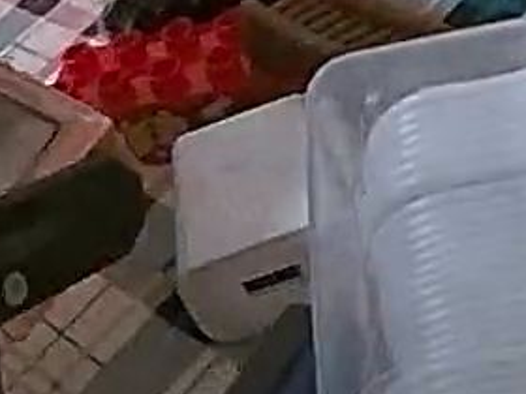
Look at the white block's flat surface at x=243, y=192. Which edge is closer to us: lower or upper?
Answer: The lower edge.
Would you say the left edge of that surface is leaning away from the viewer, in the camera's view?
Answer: Yes.
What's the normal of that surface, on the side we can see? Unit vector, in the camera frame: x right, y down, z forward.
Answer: x=-0.39, y=-0.71, z=-0.59
